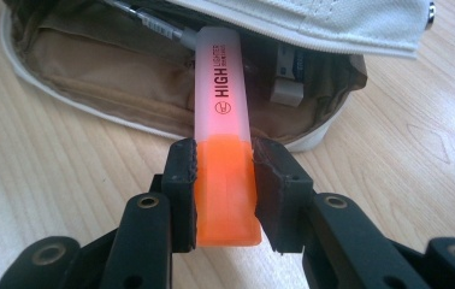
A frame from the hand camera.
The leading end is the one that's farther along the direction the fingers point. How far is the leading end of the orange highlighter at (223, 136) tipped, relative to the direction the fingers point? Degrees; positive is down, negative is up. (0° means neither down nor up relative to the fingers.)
-41
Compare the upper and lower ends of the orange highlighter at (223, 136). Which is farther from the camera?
the upper end
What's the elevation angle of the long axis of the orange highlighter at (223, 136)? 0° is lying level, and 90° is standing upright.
7 degrees
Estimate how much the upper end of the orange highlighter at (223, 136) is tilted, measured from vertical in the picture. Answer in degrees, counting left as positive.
2
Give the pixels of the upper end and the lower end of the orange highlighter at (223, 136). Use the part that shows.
(219, 25) and (226, 245)
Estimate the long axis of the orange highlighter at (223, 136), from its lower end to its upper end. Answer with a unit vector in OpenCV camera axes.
x=-0.04, y=-0.85, z=0.52
